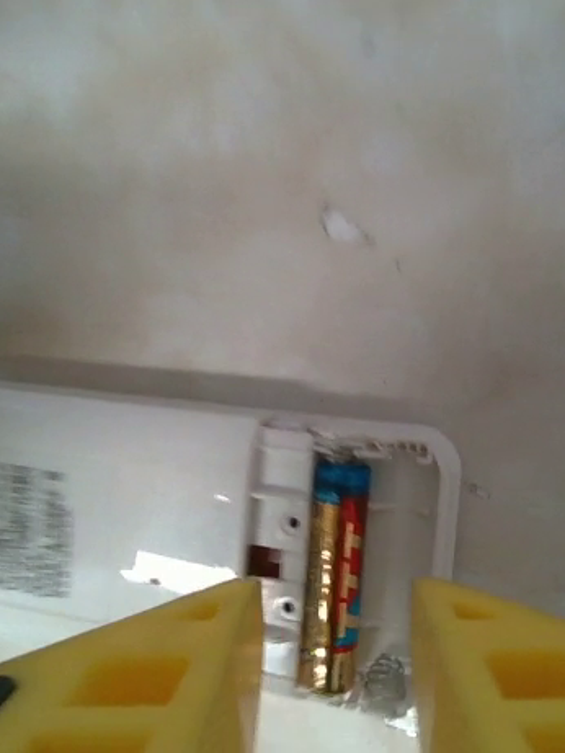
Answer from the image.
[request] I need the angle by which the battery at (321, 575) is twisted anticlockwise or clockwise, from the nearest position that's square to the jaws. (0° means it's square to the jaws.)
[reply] 4 degrees clockwise
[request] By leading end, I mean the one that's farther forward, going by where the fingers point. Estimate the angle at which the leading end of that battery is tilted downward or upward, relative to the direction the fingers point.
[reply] 65 degrees upward
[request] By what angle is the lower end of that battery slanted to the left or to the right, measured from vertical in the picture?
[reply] 4 degrees to the left
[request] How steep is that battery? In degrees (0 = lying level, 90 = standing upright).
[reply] 0 degrees
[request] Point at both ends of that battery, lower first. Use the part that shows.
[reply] (313, 691) and (327, 470)
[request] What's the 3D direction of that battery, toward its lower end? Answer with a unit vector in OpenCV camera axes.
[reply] [-0.06, 1.00, 0.03]
